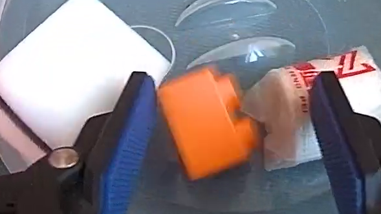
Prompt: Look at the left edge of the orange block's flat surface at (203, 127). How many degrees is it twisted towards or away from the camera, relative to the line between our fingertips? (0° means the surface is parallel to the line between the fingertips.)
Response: 1° towards

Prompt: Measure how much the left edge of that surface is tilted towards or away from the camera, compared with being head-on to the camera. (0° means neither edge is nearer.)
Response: 2° away

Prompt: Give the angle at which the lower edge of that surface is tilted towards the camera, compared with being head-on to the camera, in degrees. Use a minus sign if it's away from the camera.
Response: -3

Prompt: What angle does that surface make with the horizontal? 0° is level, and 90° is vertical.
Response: 28°

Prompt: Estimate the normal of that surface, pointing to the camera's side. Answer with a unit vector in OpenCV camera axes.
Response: (-0.07, 0.00, -1.00)

